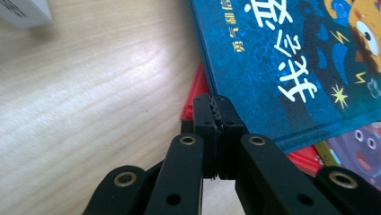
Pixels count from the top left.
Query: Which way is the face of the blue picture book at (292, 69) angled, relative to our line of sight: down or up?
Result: Up
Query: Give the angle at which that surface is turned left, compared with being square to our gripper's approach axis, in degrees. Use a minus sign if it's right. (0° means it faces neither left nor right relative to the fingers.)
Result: -17
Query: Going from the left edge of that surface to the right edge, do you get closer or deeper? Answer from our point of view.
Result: Deeper
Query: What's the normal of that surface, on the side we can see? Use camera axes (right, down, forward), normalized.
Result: [0.26, -0.17, -0.95]
